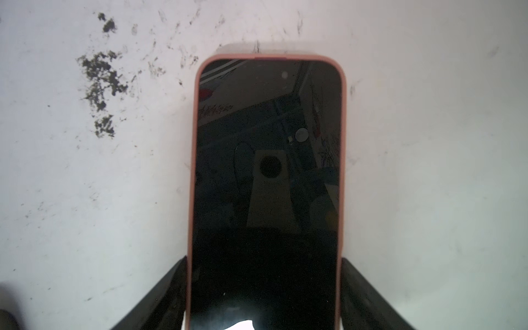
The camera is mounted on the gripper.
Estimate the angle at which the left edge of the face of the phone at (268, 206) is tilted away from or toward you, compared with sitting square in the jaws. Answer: Away by 1 degree
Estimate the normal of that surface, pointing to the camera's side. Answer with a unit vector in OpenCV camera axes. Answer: (-0.01, -0.05, -1.00)
